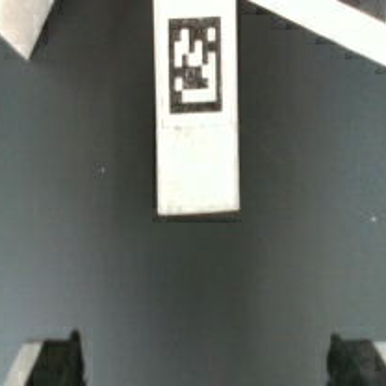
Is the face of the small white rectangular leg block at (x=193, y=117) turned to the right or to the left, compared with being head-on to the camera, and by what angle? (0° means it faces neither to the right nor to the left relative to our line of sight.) to the right by 3 degrees
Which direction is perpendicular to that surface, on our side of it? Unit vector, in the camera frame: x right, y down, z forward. x=0.05, y=-0.04, z=-1.00
